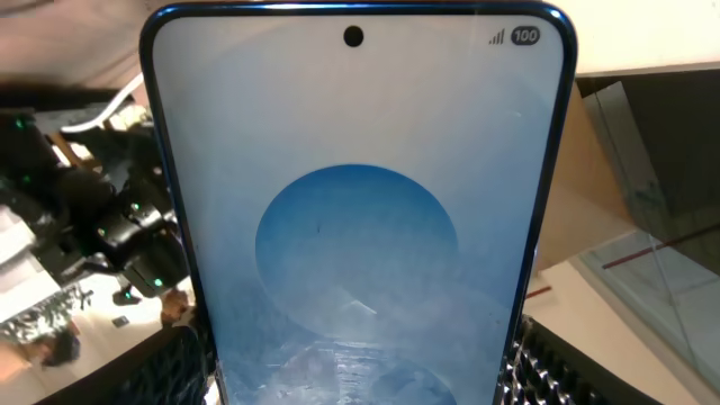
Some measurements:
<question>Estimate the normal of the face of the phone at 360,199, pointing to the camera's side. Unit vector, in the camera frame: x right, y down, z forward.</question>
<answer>[-0.05, 0.38, -0.92]</answer>
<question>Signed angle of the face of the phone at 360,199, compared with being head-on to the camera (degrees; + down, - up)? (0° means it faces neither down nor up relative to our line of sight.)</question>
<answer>22</answer>
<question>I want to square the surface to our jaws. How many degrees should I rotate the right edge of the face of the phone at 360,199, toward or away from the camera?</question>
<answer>Turn it 2 degrees away from the camera</answer>
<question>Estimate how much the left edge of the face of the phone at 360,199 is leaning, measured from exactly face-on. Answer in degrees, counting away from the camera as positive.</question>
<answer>3</answer>
